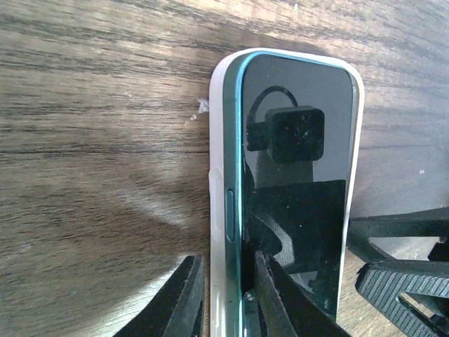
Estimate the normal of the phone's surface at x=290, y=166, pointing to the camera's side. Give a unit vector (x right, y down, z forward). x=0.58, y=0.16, z=-0.80
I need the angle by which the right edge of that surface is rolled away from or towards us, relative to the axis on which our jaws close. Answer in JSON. {"direction": "away", "degrees": 36}
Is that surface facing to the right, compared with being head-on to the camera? Yes.
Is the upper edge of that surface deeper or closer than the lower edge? Closer.
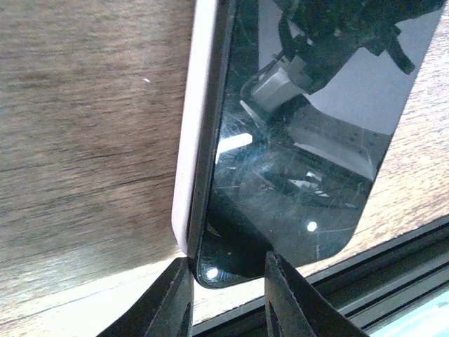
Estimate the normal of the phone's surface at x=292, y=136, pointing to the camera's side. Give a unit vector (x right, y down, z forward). x=0.38, y=0.36, z=-0.85
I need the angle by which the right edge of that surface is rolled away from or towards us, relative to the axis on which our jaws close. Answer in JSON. {"direction": "away", "degrees": 23}
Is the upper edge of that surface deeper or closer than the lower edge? Closer.
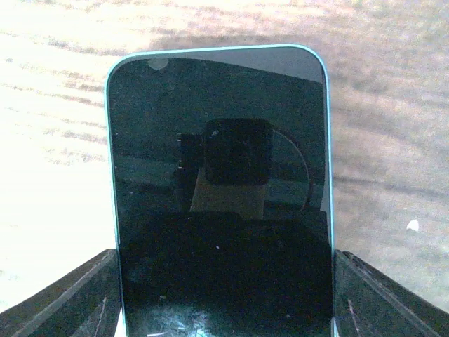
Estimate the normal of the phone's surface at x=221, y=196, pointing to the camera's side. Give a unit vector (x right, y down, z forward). x=-0.02, y=0.03, z=-1.00
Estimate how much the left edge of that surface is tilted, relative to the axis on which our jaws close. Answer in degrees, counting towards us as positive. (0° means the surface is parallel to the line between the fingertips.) 0
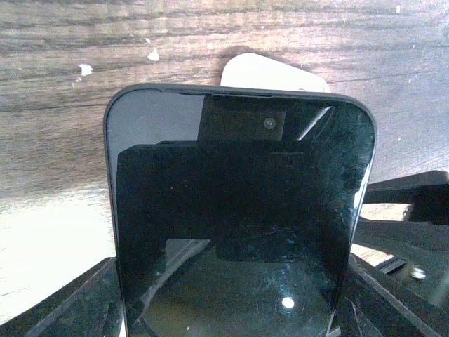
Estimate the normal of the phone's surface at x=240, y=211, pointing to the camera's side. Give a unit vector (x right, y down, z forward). x=0.00, y=0.26, z=-0.96
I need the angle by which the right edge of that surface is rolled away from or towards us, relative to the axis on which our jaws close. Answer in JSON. {"direction": "none", "degrees": 0}
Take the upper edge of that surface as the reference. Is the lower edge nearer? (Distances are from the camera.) No.
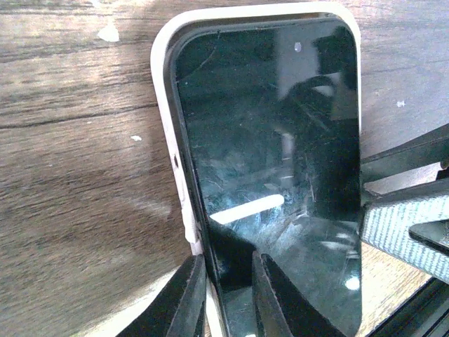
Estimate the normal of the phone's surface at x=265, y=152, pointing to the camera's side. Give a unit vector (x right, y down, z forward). x=0.44, y=0.17, z=-0.88
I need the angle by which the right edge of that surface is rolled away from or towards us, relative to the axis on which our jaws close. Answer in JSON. {"direction": "away", "degrees": 27}
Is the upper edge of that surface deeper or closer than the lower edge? Closer.
